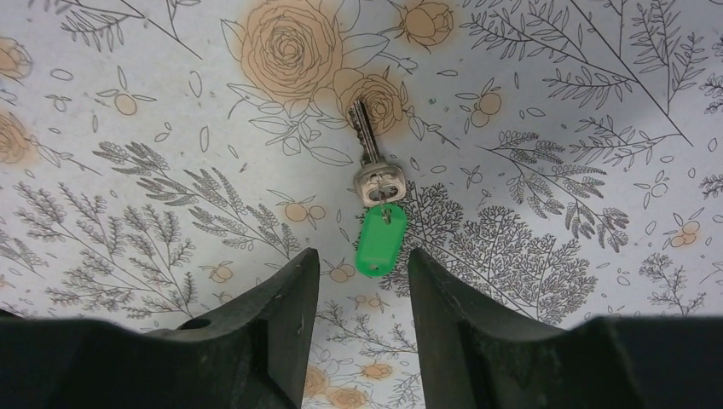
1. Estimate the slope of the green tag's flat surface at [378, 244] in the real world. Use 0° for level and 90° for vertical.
2°.
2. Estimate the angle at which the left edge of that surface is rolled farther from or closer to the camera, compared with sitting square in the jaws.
3° closer.
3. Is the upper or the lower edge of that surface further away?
Lower.
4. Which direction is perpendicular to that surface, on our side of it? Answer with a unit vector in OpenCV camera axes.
x=0.04, y=0.53, z=-0.85
